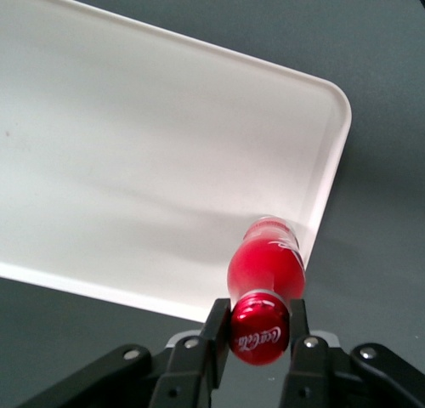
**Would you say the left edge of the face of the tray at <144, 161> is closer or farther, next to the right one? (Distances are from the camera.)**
Farther.

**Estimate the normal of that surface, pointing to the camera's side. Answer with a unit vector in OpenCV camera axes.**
(-0.11, 0.17, -0.98)

